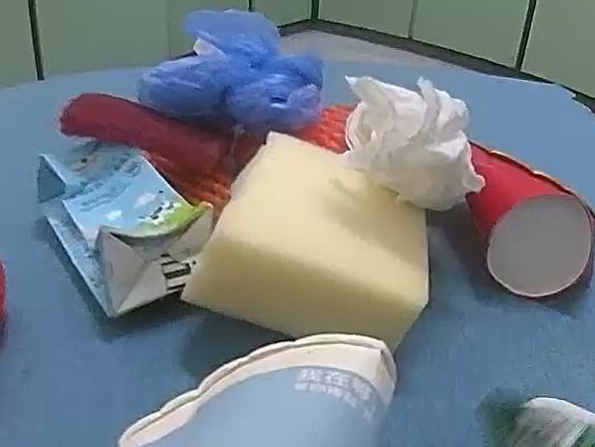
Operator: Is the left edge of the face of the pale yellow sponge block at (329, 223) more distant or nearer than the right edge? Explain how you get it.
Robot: Normal (right, down, forward): [0.29, -0.77, -0.57]
Result: nearer
